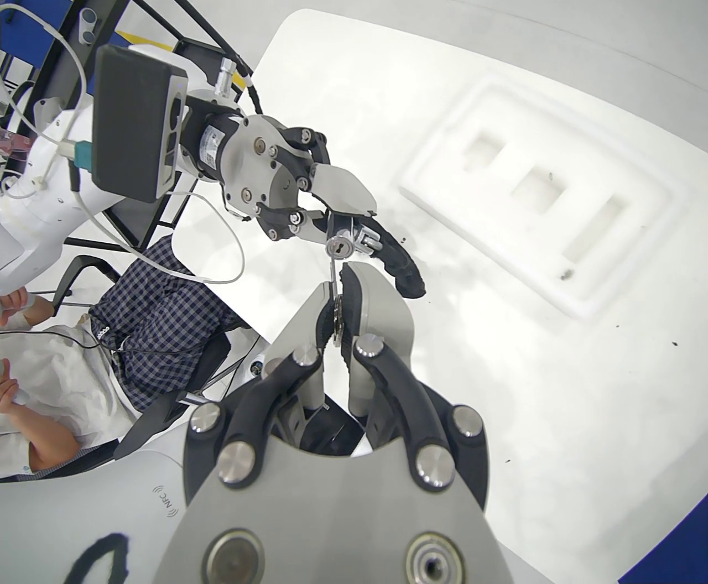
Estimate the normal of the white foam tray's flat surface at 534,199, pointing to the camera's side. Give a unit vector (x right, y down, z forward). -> [-0.27, -0.02, -0.96]
